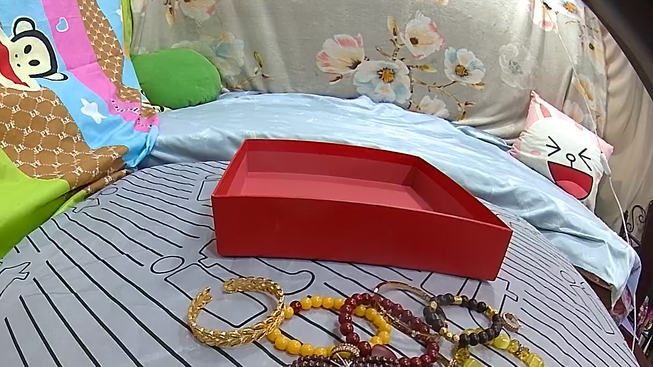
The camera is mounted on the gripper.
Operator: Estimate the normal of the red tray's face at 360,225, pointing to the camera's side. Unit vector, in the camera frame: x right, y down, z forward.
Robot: (0.12, 0.33, -0.94)
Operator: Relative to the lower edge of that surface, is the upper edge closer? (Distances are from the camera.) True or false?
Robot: true
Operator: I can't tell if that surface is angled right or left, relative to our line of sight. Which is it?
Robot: right
